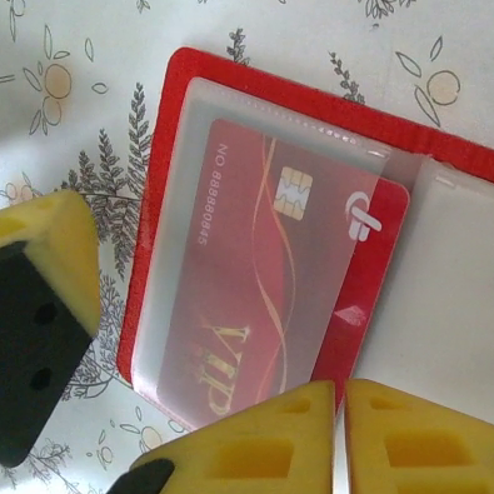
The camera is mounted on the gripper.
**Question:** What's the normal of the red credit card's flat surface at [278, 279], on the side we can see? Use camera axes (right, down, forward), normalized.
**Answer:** [-0.57, 0.17, -0.80]

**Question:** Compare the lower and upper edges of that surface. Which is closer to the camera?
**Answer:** The upper edge

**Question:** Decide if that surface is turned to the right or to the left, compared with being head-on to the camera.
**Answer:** To the left

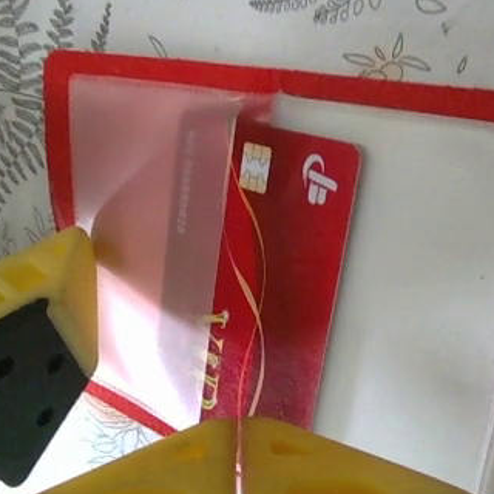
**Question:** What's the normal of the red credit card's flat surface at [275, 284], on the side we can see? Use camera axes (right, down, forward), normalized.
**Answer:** [-0.54, 0.17, -0.83]

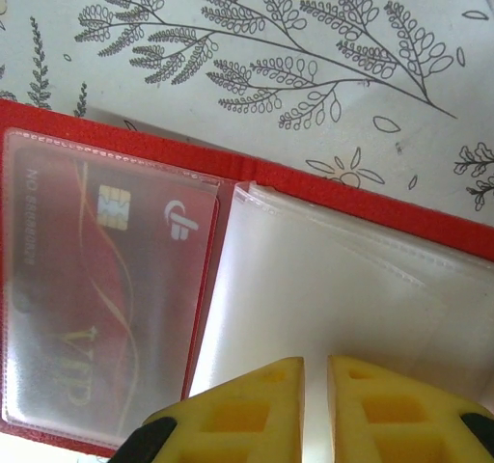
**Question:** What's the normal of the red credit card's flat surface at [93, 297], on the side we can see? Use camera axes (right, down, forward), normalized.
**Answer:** [-0.24, 0.26, -0.94]

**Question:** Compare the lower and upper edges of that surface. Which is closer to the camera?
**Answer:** The upper edge

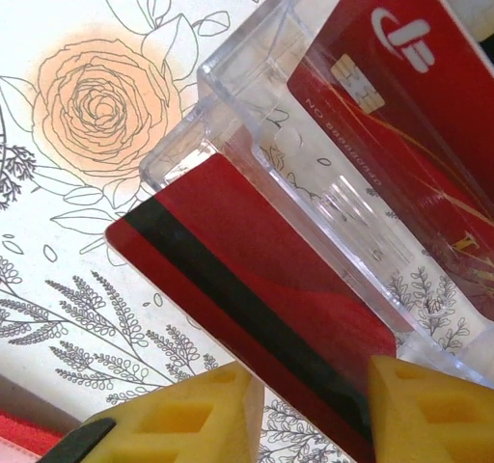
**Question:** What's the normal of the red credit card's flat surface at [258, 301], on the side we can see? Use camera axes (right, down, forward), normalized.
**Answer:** [0.63, -0.56, -0.53]

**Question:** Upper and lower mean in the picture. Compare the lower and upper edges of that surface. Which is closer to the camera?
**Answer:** The lower edge

